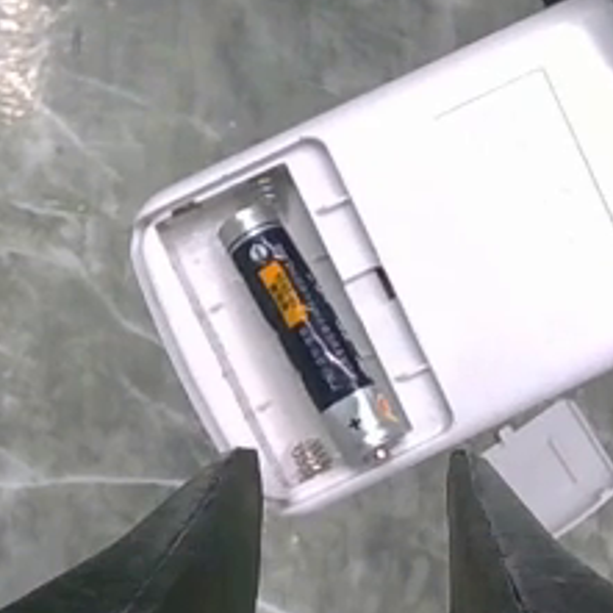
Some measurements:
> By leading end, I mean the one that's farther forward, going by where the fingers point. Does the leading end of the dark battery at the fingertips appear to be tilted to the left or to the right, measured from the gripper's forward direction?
To the left.
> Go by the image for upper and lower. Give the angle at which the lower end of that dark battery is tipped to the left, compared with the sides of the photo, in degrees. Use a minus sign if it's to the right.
-29
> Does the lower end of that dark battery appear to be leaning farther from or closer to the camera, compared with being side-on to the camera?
Closer to the camera.
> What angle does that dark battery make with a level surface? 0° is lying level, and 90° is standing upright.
14 degrees.
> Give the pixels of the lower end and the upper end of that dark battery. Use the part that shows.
(x=381, y=460) and (x=240, y=210)
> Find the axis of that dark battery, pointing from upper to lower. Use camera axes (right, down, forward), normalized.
x=0.48, y=0.86, z=-0.17
